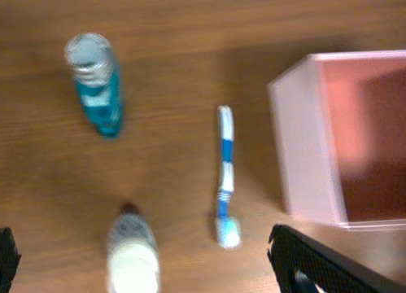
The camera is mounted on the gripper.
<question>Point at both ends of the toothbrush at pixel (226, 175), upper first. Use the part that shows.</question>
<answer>(228, 105) and (223, 247)</answer>
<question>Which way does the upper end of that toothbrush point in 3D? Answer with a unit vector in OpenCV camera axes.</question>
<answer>(0.05, -0.98, 0.17)</answer>
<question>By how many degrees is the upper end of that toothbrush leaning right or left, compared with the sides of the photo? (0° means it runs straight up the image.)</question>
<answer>2° right.</answer>
